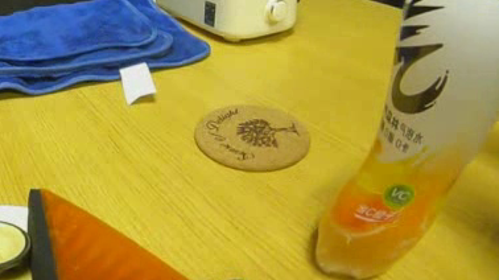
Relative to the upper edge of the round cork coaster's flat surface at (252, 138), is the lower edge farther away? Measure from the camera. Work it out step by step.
Normal (right, down, forward): [0.12, -0.82, -0.56]
Result: No
